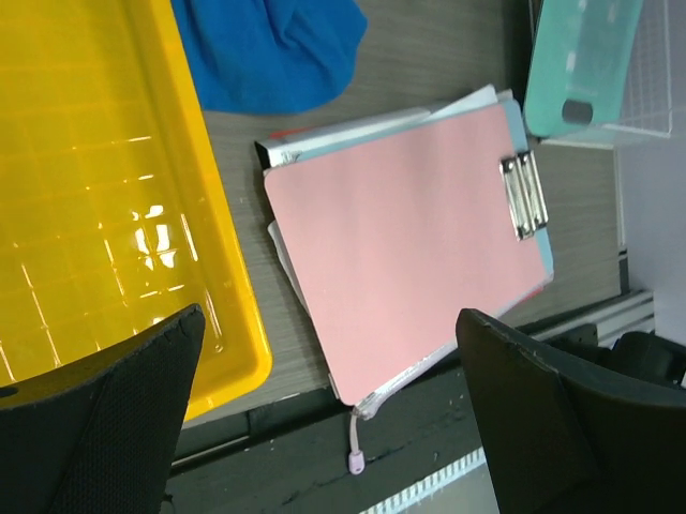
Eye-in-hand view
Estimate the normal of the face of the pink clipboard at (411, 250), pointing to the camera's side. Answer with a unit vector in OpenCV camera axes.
x=0.50, y=0.00, z=-0.86
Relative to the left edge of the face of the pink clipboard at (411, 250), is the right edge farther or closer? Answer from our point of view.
farther
